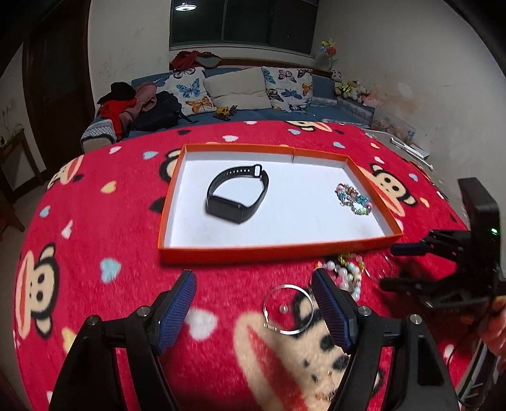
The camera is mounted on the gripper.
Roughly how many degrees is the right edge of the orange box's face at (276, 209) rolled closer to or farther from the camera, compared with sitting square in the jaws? farther by 6 deg
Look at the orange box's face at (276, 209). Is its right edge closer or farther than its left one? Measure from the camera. farther
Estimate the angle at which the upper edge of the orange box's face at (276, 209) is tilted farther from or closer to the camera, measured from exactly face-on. farther by 44 deg
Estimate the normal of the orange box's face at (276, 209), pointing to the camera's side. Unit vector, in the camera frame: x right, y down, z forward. x=0.12, y=-0.69, z=-0.71
